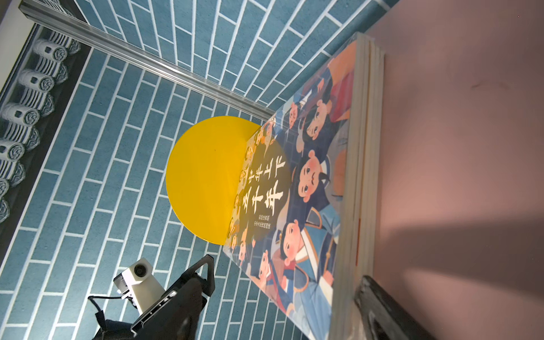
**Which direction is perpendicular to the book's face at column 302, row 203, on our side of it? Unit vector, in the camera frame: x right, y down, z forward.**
(-0.89, -0.27, -0.38)

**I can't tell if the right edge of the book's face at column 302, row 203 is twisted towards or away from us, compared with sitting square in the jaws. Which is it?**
Towards.

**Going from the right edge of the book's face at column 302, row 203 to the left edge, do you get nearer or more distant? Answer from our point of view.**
More distant.

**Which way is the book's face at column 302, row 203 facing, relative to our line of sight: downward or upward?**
Up.

